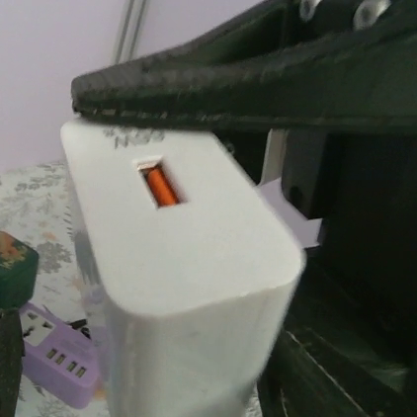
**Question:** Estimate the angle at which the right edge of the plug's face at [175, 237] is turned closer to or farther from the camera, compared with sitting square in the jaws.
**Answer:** 2 deg closer

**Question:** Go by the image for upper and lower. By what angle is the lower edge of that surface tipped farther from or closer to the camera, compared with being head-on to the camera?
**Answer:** 42 deg closer

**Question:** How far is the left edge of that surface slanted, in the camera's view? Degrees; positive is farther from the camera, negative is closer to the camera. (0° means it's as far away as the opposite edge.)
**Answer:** -1

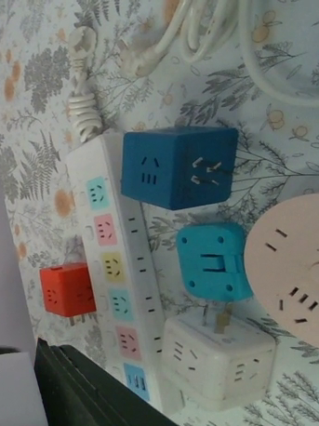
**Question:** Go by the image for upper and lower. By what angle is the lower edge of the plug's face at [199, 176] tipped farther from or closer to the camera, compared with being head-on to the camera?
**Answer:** 13 deg farther

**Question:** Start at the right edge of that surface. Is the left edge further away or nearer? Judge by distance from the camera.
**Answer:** nearer

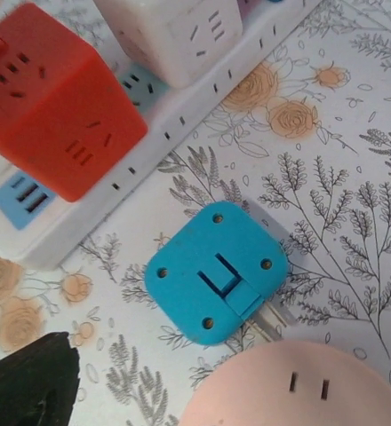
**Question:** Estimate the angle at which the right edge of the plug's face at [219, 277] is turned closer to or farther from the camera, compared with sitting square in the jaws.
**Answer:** 7 deg closer

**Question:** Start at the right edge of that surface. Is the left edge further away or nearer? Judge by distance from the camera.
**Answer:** further away

